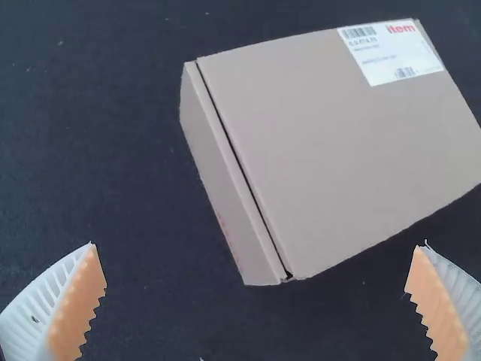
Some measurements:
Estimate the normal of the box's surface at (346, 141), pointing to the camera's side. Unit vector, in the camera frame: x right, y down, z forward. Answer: [0.17, -0.25, -0.95]
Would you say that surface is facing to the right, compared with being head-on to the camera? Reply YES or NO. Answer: YES
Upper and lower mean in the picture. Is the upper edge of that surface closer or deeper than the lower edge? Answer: Deeper.
